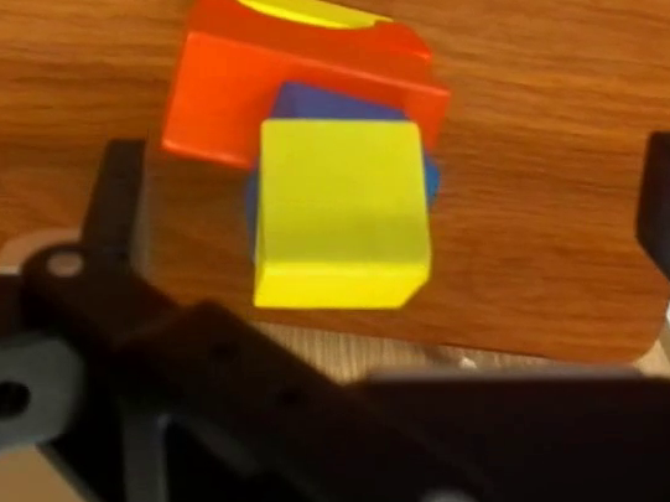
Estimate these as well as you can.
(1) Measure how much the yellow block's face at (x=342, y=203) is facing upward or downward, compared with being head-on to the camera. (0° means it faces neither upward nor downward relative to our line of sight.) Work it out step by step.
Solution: Normal (right, down, forward): x=0.13, y=-0.30, z=-0.95
Result: 20° upward
